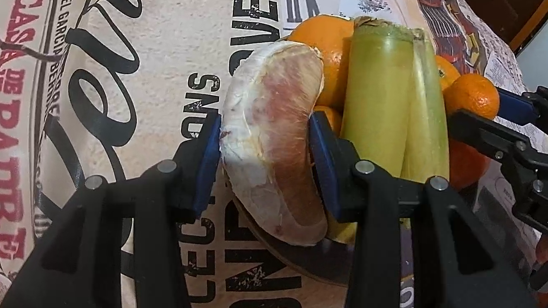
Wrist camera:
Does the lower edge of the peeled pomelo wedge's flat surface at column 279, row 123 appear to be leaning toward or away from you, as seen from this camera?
Toward me

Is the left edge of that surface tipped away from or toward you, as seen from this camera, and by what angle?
26° toward me

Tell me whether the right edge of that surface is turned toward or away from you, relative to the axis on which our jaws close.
Away from me

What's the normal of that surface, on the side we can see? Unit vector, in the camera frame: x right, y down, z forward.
[0.41, -0.08, -0.91]

